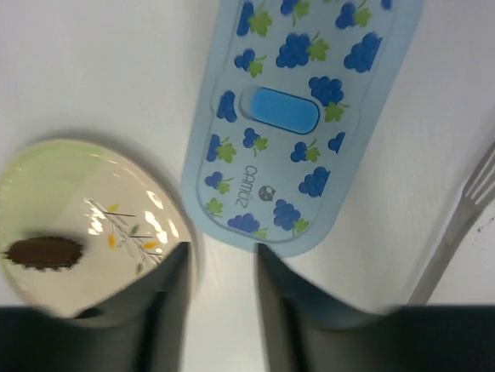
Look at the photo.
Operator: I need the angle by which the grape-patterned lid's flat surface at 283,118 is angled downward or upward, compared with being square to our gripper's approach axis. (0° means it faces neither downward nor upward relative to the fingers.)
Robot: 31° up
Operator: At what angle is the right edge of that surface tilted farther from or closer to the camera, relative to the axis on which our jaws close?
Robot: 14° closer
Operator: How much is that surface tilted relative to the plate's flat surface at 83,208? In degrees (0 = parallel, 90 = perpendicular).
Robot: 3°
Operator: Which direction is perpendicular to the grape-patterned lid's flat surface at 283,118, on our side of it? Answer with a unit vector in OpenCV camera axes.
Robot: x=-0.19, y=0.26, z=-0.95
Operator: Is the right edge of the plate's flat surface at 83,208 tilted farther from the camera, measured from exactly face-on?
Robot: Nope
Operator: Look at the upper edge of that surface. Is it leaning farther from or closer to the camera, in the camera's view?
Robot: Closer
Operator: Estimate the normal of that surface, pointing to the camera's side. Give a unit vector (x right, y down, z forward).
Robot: x=-0.14, y=0.27, z=-0.95
